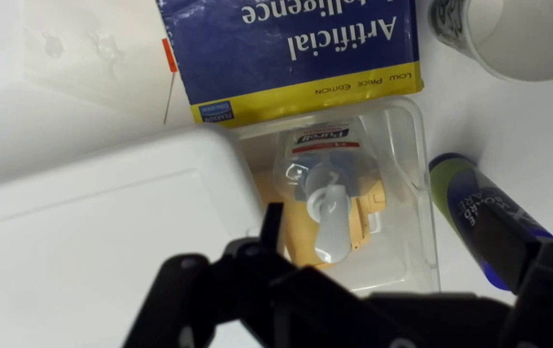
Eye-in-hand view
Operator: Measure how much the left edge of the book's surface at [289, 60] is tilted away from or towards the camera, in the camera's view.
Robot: Away by 3°
